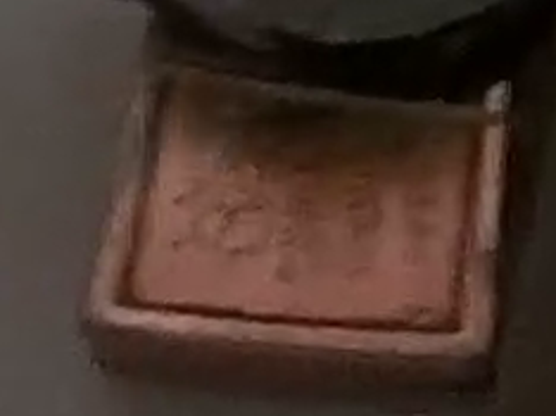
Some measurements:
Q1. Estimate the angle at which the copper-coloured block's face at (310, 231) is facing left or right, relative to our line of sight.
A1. 3° left

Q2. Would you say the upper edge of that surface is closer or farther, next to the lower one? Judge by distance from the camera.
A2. farther

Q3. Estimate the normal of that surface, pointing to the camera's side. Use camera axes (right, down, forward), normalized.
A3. [-0.06, -0.41, -0.91]

